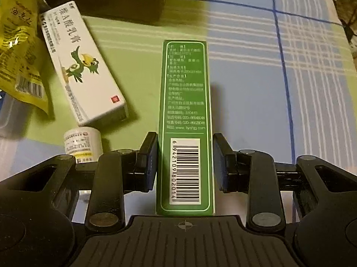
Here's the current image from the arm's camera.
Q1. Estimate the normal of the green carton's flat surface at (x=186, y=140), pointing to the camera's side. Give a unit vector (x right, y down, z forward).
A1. [0.00, -0.34, -0.94]

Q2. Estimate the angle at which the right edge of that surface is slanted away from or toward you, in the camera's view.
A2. 2 degrees away from me

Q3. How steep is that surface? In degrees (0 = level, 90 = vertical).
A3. 4 degrees

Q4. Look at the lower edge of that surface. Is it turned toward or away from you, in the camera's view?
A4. toward me

